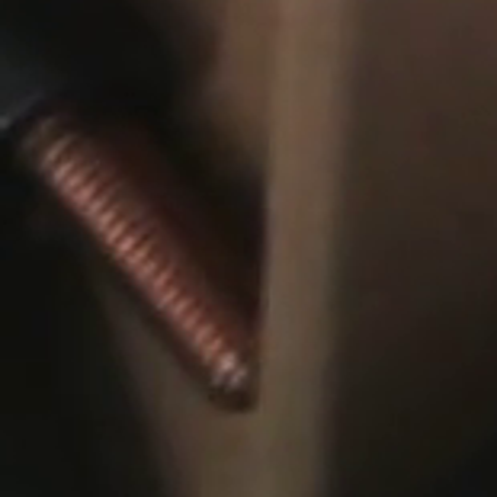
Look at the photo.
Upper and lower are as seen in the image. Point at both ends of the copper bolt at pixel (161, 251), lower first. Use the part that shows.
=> (262, 395) and (57, 105)
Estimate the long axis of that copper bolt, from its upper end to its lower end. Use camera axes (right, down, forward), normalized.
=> [0.54, 0.78, -0.33]
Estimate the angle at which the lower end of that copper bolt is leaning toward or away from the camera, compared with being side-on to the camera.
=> toward the camera by 21°
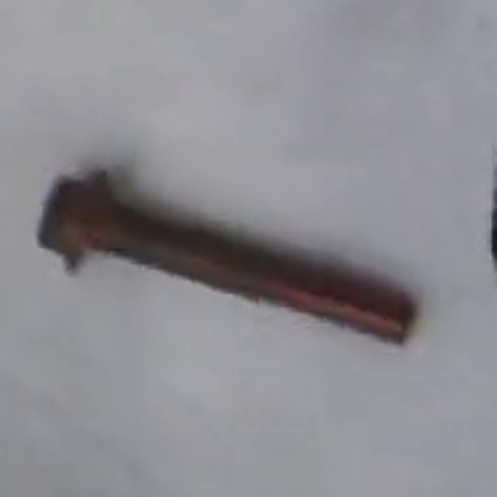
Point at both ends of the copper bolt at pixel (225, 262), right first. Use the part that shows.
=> (412, 321) and (46, 206)
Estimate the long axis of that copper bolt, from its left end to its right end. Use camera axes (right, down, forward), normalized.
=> [0.96, 0.27, -0.03]
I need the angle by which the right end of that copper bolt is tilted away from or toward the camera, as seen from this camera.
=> toward the camera by 3°
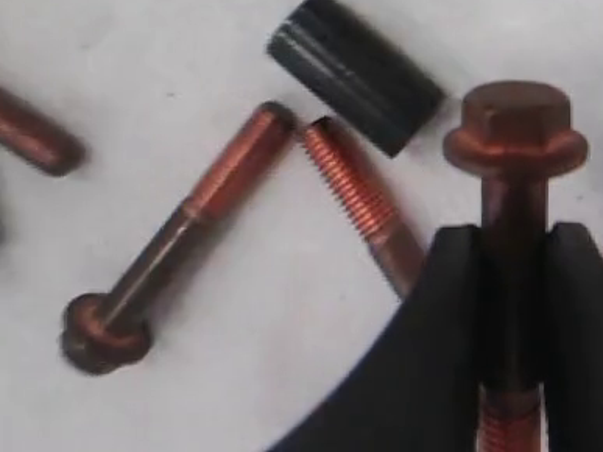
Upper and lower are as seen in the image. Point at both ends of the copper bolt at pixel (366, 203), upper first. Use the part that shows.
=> (315, 121) and (418, 287)
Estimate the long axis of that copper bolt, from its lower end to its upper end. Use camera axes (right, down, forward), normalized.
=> [-0.54, -0.84, -0.06]
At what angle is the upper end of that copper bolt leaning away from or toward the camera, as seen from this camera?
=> toward the camera by 5°
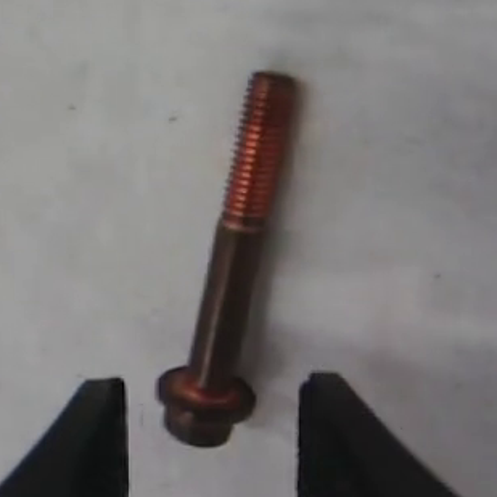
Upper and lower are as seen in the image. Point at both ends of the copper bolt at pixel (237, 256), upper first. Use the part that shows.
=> (278, 73) and (196, 446)
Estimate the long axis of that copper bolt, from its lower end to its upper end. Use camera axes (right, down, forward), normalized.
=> [0.21, -0.92, -0.34]
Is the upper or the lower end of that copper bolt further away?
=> the lower end
